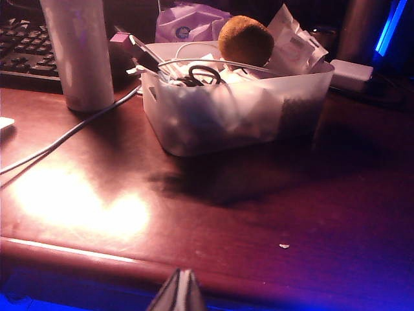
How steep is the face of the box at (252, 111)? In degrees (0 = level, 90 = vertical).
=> 90°
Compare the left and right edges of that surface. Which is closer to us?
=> the left edge
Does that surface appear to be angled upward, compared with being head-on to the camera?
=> no
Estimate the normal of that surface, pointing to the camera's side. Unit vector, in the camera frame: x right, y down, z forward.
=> [0.37, 0.56, -0.74]
